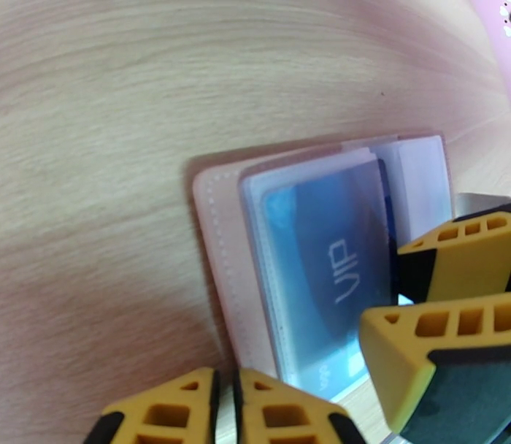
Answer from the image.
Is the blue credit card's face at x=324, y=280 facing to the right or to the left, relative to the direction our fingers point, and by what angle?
To the right by 22°.
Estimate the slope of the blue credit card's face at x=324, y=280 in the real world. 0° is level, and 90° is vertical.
3°.
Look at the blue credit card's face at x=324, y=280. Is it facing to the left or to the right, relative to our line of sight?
To the right.
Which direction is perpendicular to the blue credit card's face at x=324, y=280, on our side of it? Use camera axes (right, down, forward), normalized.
(0.46, 0.05, -0.89)
